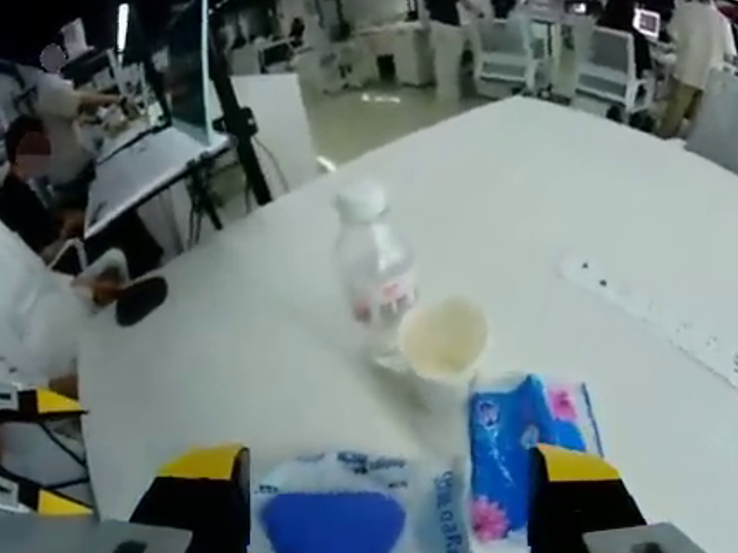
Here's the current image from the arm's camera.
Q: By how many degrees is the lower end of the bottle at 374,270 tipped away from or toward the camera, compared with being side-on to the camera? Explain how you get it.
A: Ends: lower 389,358; upper 358,182
Axis, upper to lower (right, down, forward): (0.16, 0.85, 0.50)
Result: 31° away.
